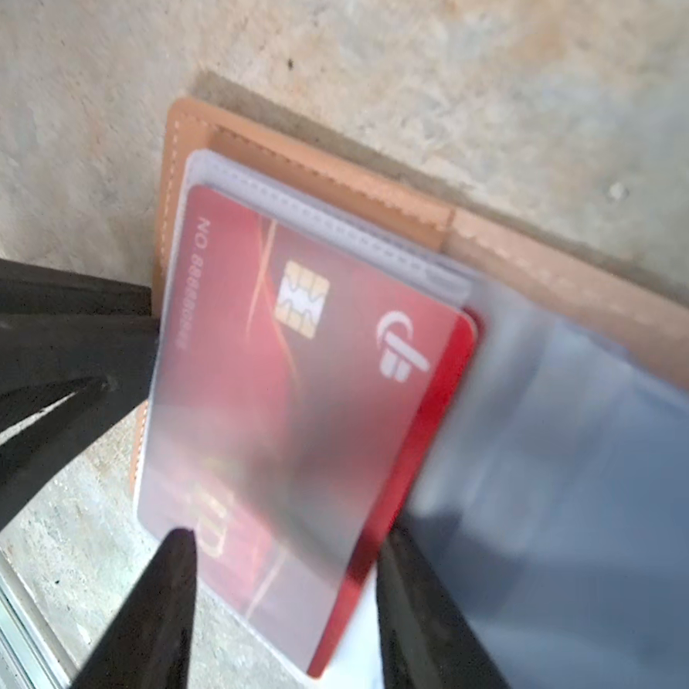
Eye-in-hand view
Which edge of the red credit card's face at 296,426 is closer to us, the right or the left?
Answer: Right
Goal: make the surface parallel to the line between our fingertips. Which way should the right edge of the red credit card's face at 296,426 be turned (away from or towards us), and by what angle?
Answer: Turn it 34 degrees away from us
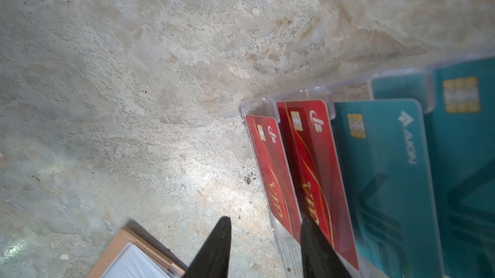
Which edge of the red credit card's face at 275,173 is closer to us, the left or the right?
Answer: Right
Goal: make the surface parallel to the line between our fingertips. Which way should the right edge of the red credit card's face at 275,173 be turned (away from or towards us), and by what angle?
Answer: Turn it 62 degrees away from us
